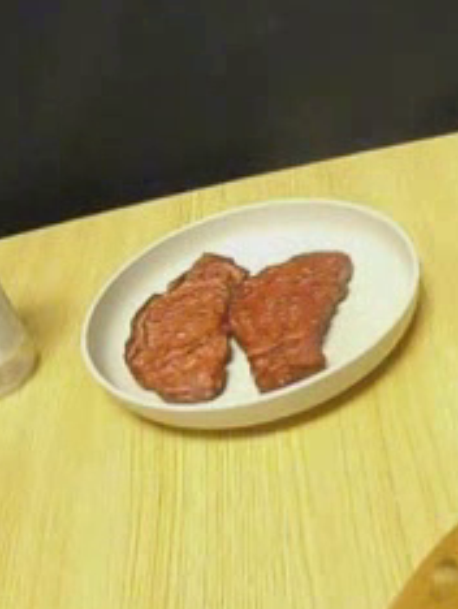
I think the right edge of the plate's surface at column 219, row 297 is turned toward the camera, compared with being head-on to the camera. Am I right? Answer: yes
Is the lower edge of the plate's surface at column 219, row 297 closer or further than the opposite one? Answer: closer
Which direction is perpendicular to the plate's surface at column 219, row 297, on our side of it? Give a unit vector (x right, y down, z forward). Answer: (-0.31, -0.75, -0.59)
